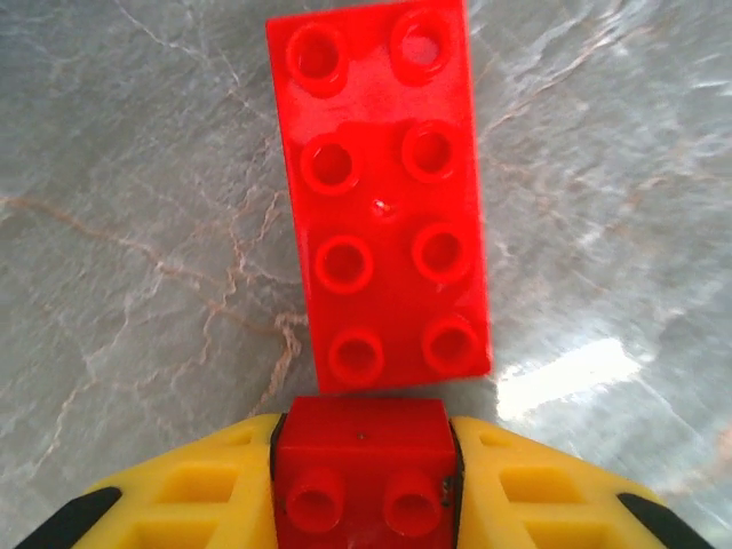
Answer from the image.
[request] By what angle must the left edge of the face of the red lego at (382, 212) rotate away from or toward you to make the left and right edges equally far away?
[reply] Turn it away from me by 2°
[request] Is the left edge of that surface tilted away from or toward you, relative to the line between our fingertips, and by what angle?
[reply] Toward me by 1°
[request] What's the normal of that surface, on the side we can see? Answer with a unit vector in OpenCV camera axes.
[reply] x=0.01, y=0.20, z=-0.98
